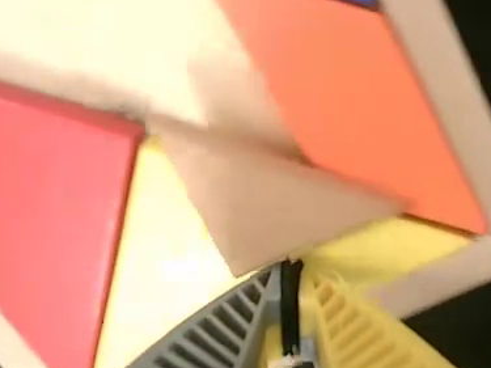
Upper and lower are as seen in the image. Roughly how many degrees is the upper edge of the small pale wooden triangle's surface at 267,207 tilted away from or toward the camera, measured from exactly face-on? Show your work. Normal (right, down, forward): x=-0.15, y=0.33, z=-0.93
Result: 22° toward the camera
